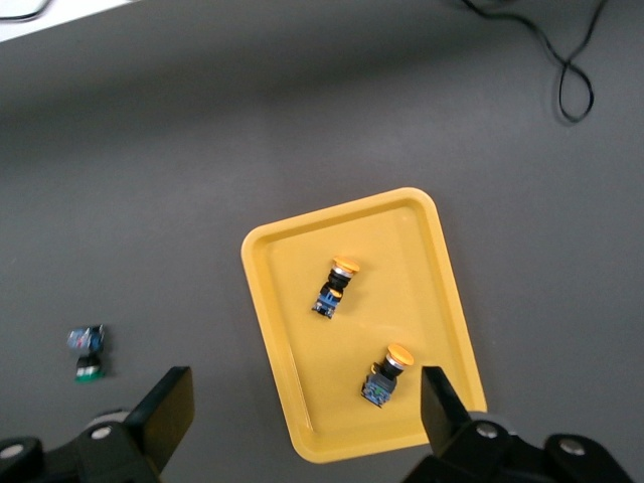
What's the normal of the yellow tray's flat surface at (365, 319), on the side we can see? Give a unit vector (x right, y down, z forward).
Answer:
(-0.12, 0.05, -0.99)
